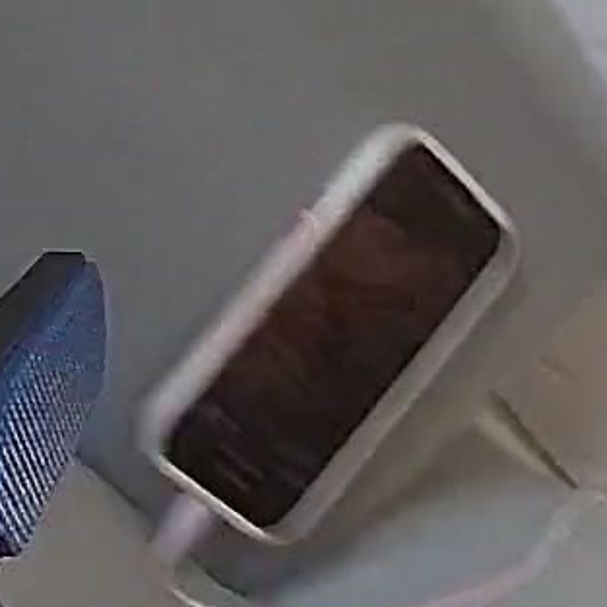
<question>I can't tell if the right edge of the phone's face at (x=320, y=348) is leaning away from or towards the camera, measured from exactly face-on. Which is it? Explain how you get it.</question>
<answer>Normal (right, down, forward): x=0.45, y=0.27, z=-0.85
Result: away</answer>
